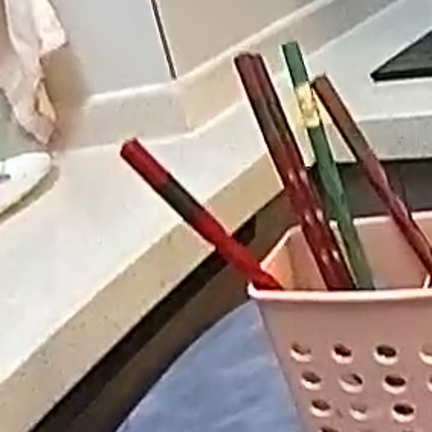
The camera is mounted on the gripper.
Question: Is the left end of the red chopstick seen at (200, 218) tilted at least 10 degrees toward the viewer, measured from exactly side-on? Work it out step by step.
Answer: Ends: left (124, 143); right (277, 293)
Axis, right to left (right, down, forward): [-0.68, -0.66, -0.34]
Result: yes

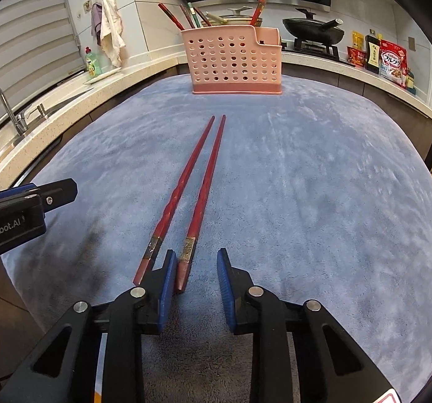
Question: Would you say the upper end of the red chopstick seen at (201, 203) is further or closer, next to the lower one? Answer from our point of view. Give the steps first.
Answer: Ends: upper (224, 114); lower (177, 292)
Axis, lower to upper (right, down, forward): [0.16, -0.75, 0.64]
Result: further

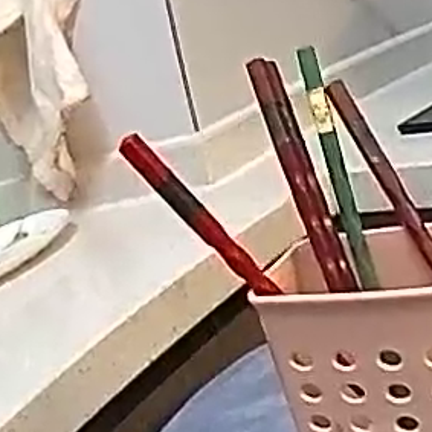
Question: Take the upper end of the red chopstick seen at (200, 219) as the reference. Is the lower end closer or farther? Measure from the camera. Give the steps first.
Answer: Ends: lower (277, 299); upper (124, 139)
Axis, upper to lower (right, down, forward): [0.66, 0.69, 0.30]
Result: farther

